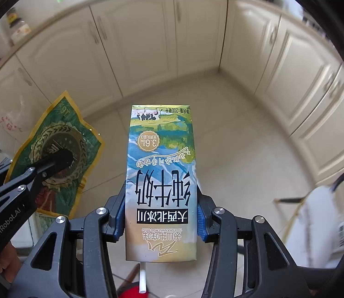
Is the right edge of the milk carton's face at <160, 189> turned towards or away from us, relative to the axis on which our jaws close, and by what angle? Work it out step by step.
Normal (right, down, forward): x=0.11, y=-0.35, z=-0.93
Line between the fingertips: x=1.00, y=0.00, z=0.10
Result: away by 1 degree
